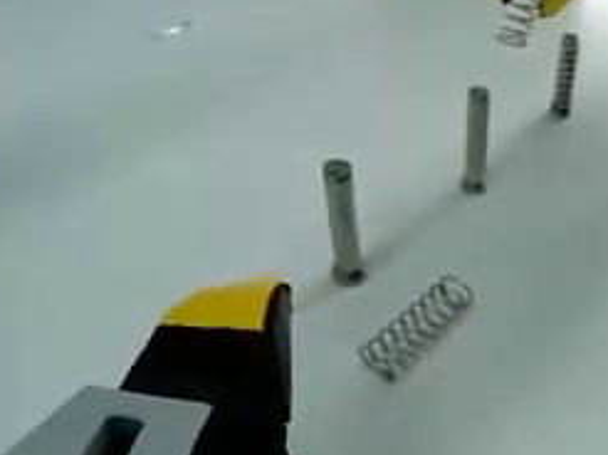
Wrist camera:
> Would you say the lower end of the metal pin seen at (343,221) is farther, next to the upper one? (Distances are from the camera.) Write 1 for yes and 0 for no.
1
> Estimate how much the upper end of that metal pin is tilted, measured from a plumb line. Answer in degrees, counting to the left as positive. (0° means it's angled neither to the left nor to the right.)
-1
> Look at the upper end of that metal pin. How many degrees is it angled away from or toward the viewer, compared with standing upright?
Toward the viewer by 1 deg
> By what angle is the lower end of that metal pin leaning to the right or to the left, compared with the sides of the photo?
To the right by 7 deg
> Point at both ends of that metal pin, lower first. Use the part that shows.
(351,283) and (336,159)
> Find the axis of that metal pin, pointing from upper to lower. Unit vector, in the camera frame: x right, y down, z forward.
[0.12, 0.74, 0.66]
